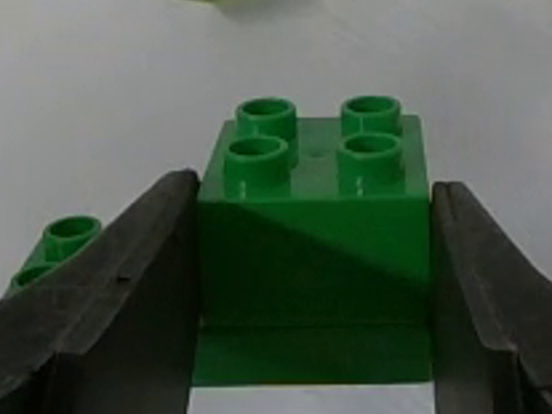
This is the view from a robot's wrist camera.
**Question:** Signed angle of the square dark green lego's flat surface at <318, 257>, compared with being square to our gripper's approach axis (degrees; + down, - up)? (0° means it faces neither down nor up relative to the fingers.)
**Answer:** -34

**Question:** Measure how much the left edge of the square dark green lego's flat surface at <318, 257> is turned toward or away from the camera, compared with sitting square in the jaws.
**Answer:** 1° away

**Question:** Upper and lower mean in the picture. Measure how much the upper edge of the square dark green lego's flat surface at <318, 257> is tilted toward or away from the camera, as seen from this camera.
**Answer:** 26° toward

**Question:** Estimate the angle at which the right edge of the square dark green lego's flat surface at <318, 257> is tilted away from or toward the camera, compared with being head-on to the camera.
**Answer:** 4° toward

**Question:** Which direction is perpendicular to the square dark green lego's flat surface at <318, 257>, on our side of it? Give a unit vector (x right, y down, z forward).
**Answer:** [-0.10, 0.40, -0.91]

